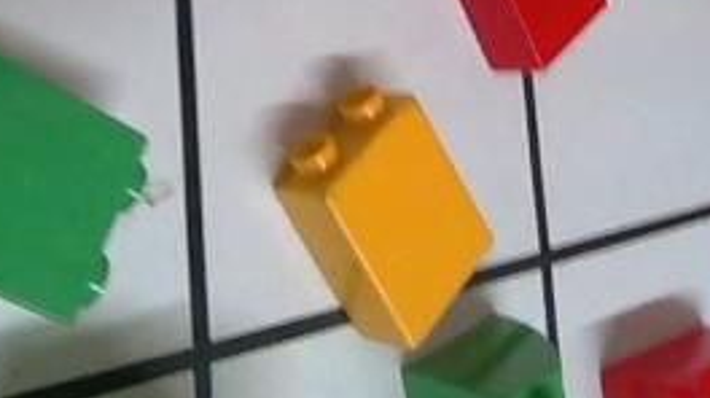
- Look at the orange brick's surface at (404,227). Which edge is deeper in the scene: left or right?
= right
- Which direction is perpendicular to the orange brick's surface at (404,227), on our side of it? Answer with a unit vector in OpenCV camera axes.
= x=0.65, y=0.08, z=-0.75
